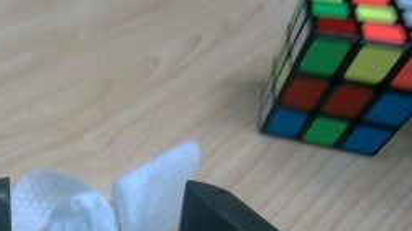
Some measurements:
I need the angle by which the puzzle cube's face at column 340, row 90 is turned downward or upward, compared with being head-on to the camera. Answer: 32° downward
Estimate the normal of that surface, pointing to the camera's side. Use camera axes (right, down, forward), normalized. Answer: x=-0.09, y=0.56, z=-0.83
